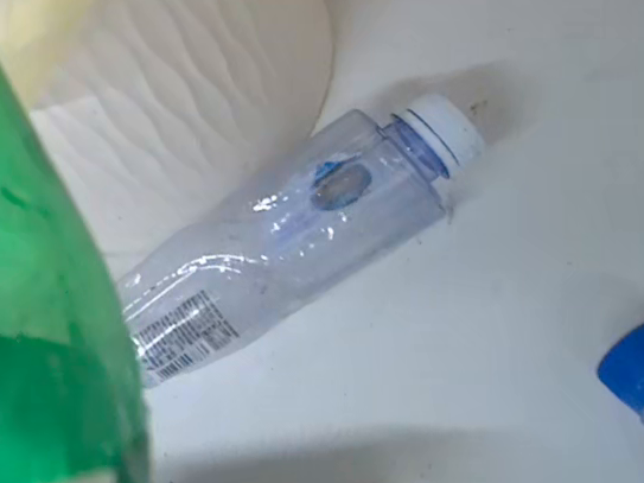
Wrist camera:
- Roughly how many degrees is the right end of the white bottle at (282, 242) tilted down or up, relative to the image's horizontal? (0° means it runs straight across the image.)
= up by 36°
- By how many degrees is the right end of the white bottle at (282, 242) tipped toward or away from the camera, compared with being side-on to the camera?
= 0°
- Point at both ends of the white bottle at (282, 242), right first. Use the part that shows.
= (462, 112) and (125, 355)
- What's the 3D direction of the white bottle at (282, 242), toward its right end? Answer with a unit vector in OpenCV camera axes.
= [0.79, -0.61, 0.03]
